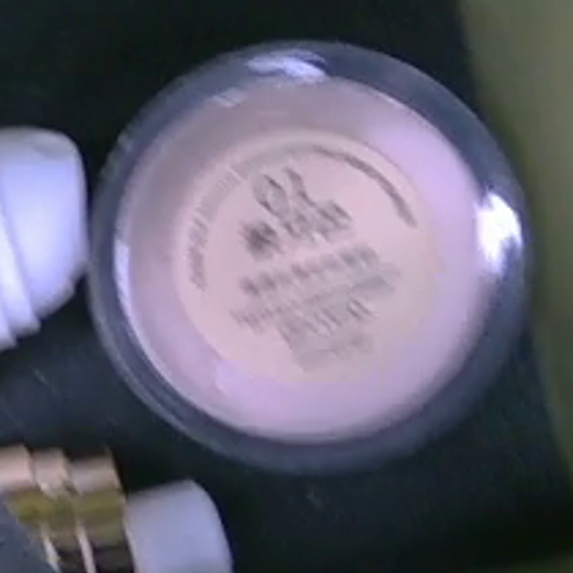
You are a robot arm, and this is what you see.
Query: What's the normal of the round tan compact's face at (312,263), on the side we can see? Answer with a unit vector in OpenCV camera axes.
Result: x=0.18, y=-0.05, z=-0.98
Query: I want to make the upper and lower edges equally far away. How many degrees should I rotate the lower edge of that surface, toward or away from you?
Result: Turn it 4° away from me
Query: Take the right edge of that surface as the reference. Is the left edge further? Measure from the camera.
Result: No
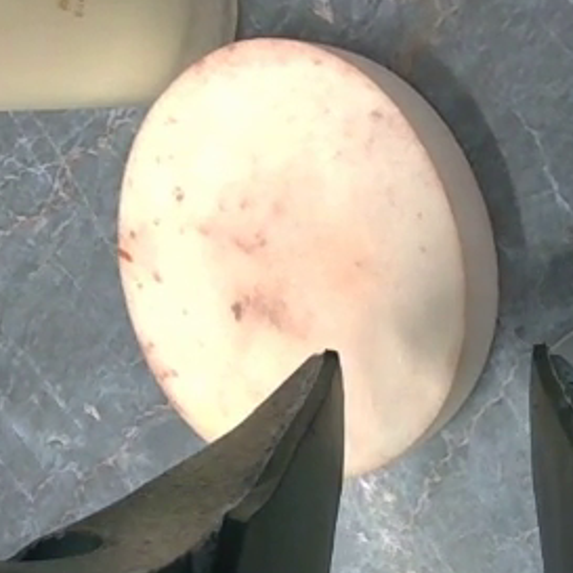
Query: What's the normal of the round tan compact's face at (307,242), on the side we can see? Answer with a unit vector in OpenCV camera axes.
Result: x=-0.64, y=0.18, z=-0.75
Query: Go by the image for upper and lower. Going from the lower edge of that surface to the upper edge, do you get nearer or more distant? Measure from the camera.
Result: Nearer
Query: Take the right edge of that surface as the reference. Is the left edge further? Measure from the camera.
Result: Yes
